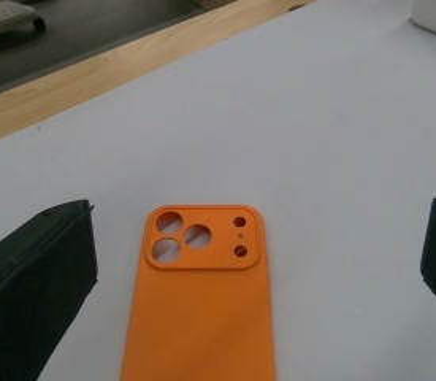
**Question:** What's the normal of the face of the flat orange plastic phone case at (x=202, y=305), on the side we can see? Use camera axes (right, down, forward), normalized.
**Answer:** (-0.03, -0.60, -0.80)

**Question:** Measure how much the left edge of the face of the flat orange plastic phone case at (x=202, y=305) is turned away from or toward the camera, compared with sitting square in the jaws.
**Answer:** 1° away from the camera

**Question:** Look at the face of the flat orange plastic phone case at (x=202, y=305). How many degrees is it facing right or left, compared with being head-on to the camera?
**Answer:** 4° left

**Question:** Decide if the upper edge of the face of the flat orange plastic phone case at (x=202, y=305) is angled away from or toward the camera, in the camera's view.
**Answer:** away from the camera

